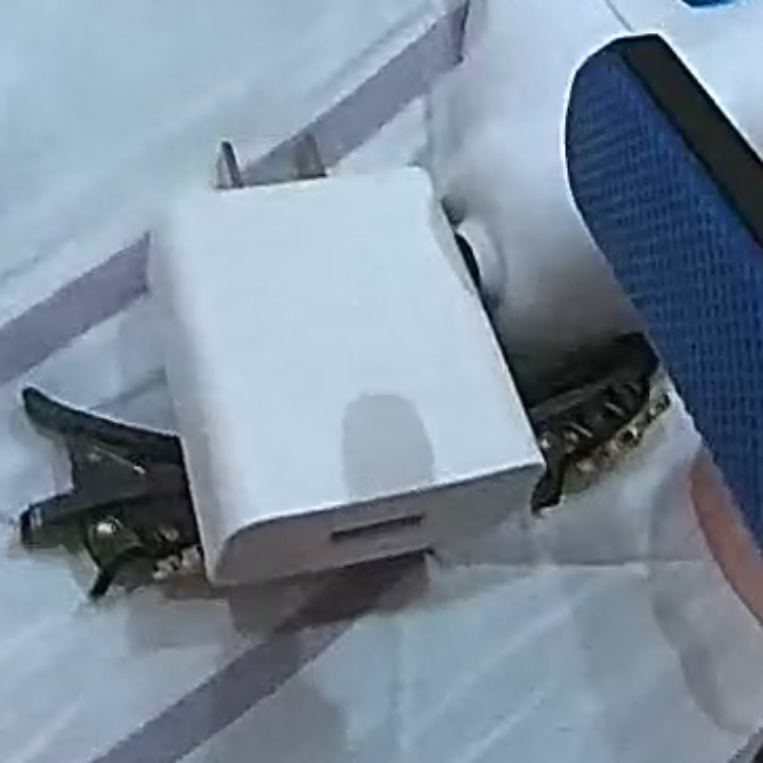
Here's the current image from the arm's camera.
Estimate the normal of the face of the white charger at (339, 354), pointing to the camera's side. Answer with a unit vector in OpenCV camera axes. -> [0.15, -0.43, -0.89]
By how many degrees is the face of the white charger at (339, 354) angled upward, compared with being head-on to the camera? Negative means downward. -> 27
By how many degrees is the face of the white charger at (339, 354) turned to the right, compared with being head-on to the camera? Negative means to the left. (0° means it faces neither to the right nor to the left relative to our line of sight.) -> 8
